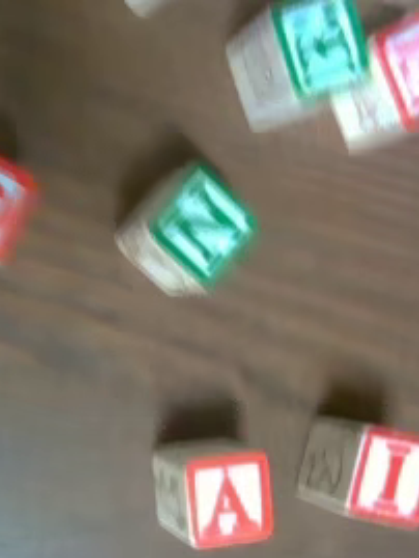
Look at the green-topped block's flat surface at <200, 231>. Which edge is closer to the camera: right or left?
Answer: Left
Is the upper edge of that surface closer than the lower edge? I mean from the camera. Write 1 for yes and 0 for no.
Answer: 0
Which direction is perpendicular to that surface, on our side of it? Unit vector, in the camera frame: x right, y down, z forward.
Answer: (0.43, -0.07, -0.90)
